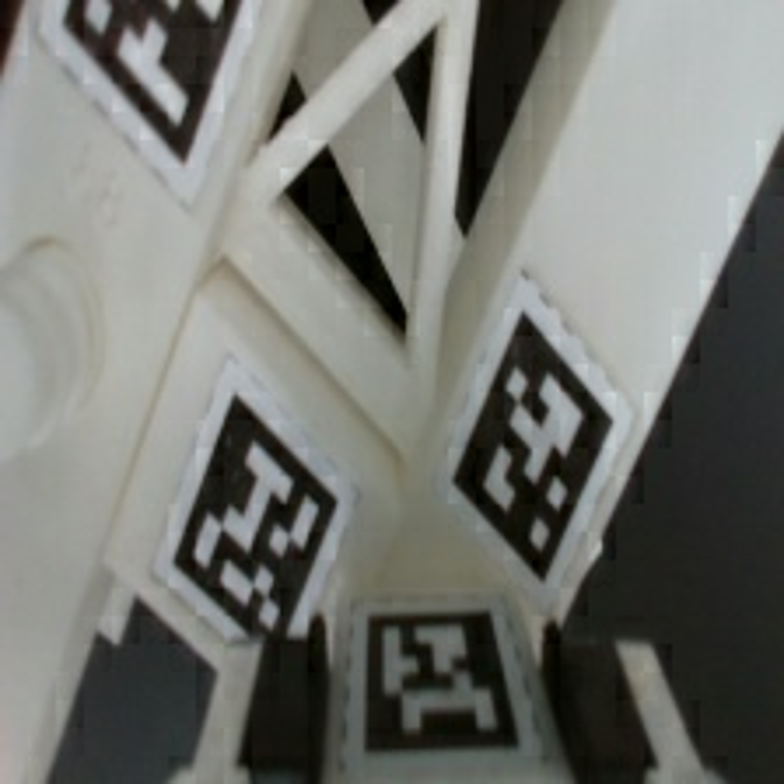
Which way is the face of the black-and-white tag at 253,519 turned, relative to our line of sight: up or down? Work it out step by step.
Normal (right, down, forward): (0.03, 0.24, -0.97)
Result: Down.
